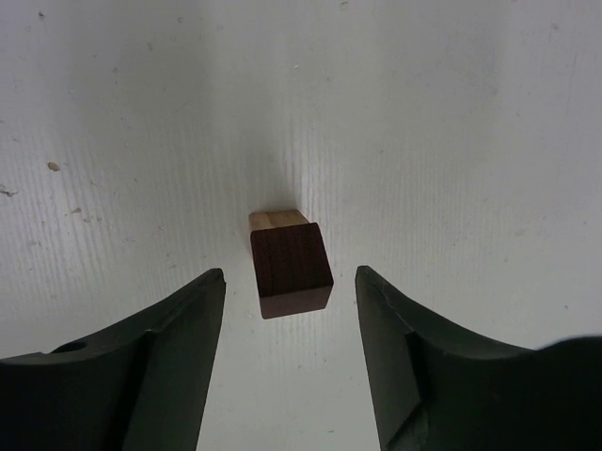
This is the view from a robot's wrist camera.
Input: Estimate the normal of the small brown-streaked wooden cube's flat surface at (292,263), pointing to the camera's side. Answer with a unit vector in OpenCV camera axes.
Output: (0.06, -0.51, -0.86)
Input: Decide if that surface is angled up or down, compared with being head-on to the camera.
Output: up
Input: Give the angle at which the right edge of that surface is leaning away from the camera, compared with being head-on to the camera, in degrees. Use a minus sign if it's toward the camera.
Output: 2
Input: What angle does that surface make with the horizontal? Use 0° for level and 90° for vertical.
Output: 45 degrees
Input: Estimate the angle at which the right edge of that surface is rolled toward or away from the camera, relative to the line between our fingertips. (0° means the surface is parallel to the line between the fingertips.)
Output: 4 degrees away
